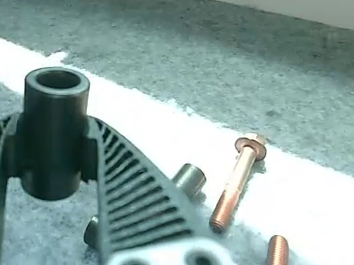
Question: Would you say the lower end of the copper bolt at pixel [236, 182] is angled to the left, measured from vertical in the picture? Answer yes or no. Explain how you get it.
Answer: Ends: lower [215, 231]; upper [257, 134]
Result: Yes

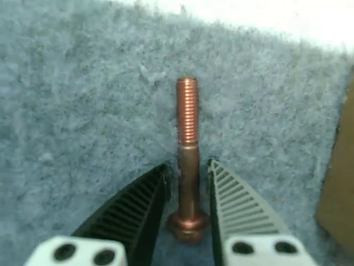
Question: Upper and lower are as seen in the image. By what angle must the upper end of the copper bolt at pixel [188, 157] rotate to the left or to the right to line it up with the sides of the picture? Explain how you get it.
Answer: Ends: upper [186, 77]; lower [189, 242]
Result: Turn it 1 deg to the right

